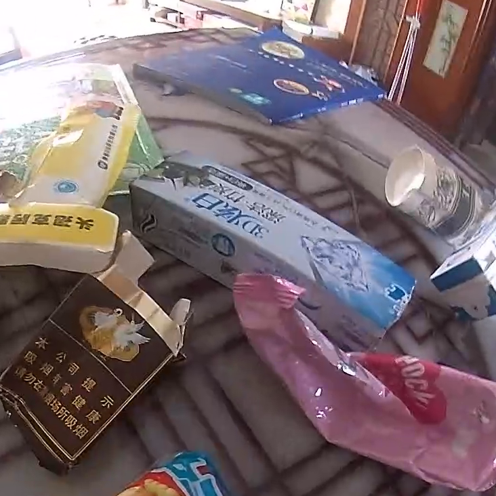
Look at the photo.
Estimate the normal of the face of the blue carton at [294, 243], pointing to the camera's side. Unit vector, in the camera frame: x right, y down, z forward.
(0.19, -0.71, -0.68)
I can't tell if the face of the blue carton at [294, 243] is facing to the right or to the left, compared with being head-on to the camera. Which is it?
right
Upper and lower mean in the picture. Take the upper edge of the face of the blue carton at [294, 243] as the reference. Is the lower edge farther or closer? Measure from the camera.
closer
